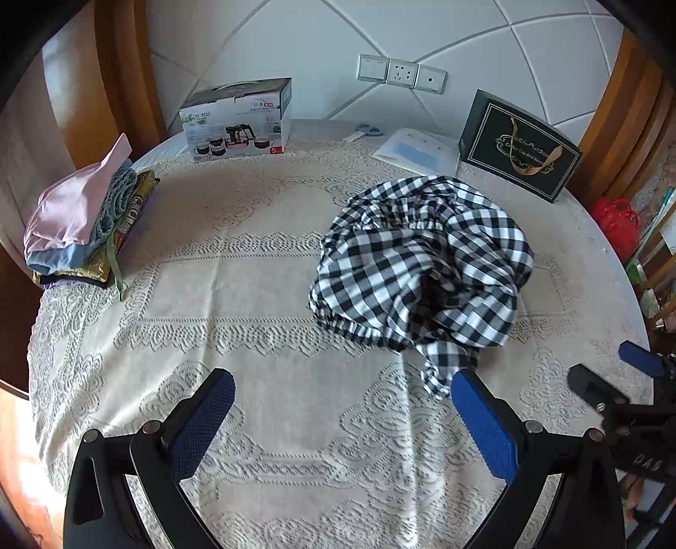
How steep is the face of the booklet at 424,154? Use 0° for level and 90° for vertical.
3 degrees
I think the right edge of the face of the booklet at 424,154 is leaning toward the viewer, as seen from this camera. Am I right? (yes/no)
No
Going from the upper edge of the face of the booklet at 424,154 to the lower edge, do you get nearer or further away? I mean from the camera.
Nearer
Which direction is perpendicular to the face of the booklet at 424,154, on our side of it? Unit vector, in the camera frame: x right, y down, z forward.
[0.08, -0.51, -0.85]
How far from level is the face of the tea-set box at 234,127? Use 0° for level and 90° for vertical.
87 degrees
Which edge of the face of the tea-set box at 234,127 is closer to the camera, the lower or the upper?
The upper edge
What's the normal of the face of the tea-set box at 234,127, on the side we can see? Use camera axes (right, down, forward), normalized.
[0.06, 0.80, -0.59]
